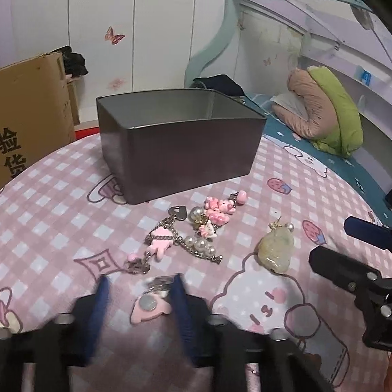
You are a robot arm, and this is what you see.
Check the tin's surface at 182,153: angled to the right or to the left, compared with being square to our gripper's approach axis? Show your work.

Normal (right, down, forward): (0.52, 0.63, -0.58)
Fingers: (-0.26, -0.12, 0.96)
Result: right

